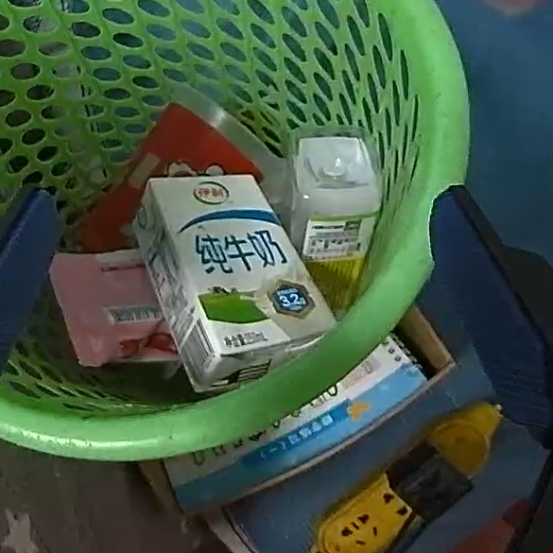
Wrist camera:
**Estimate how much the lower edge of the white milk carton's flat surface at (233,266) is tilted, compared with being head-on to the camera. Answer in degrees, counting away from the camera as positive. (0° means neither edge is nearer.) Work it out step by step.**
Normal (right, down, forward): [0.15, -0.59, -0.80]
Result: -37

